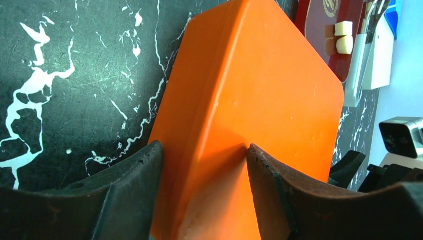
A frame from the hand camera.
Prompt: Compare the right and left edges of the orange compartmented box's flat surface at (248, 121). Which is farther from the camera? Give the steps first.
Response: Normal (right, down, forward): (0.65, 0.13, -0.75)
Result: right

